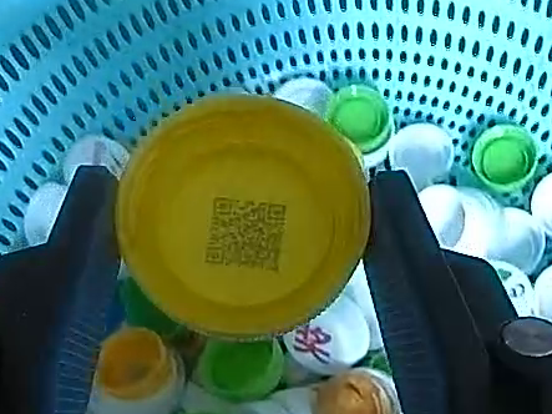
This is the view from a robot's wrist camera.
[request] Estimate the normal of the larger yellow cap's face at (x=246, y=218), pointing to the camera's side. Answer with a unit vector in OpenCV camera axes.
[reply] x=-0.08, y=-0.25, z=-0.97
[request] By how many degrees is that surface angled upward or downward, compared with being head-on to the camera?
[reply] 14 degrees upward
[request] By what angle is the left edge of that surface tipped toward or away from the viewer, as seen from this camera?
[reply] 7 degrees away from the viewer
